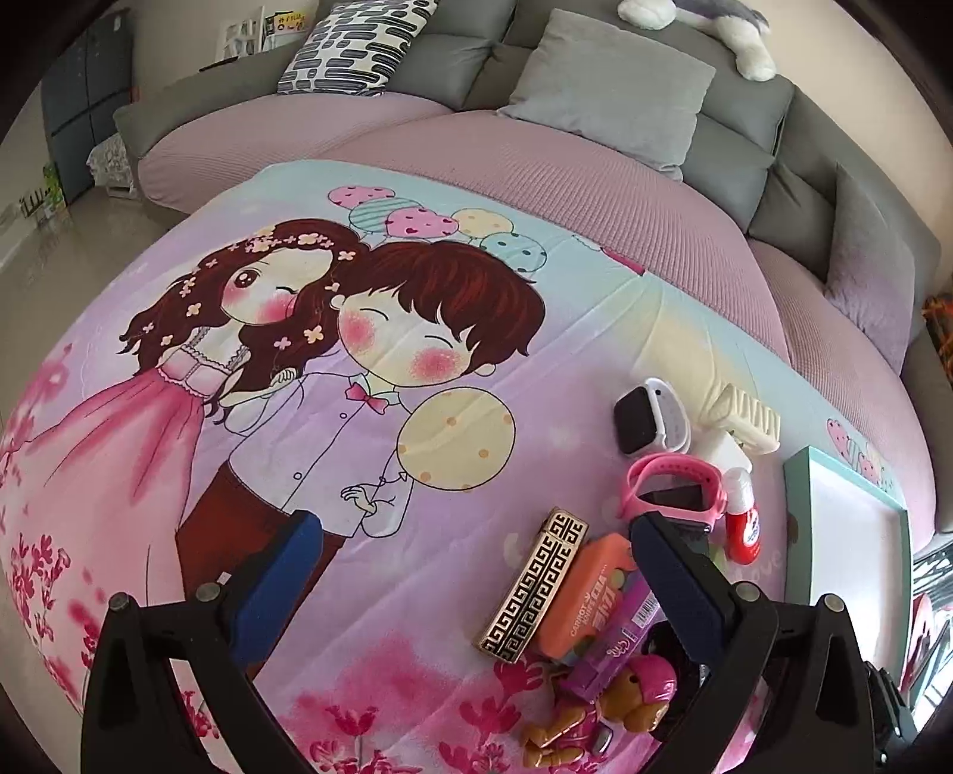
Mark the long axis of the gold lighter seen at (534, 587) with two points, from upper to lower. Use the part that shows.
(570, 513) and (494, 658)
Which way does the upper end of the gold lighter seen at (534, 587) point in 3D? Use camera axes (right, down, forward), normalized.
[0.49, -0.66, 0.57]
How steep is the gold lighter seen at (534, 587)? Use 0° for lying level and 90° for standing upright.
2 degrees
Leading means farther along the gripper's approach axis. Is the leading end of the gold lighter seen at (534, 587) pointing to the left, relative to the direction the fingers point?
nope
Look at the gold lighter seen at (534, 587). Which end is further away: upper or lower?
the upper end
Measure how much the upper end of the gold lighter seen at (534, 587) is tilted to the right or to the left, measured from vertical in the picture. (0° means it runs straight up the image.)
28 degrees to the right
